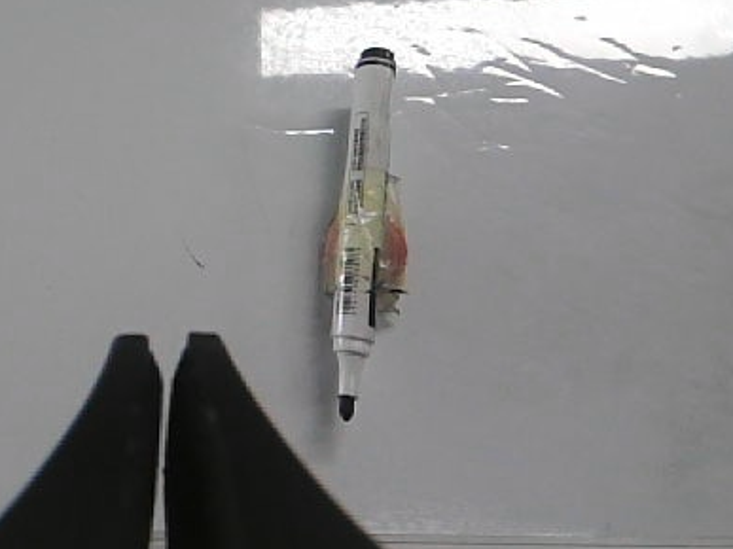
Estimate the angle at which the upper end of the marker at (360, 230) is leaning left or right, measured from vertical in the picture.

5 deg right

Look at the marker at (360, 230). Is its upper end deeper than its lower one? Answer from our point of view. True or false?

true

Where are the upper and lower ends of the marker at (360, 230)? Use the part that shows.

(376, 47) and (344, 419)

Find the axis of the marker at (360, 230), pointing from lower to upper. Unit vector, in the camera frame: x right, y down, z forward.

[0.09, -0.96, 0.26]

